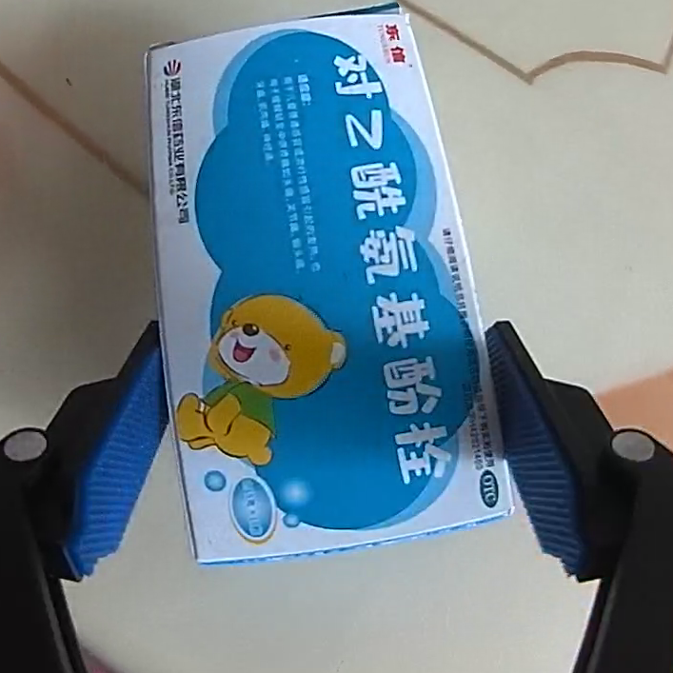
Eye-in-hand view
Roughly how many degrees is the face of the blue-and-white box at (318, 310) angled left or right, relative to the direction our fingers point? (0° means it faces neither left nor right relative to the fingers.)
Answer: 0 deg
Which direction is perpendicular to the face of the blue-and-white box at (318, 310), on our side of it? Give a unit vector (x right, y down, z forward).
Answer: [0.01, -0.05, -1.00]
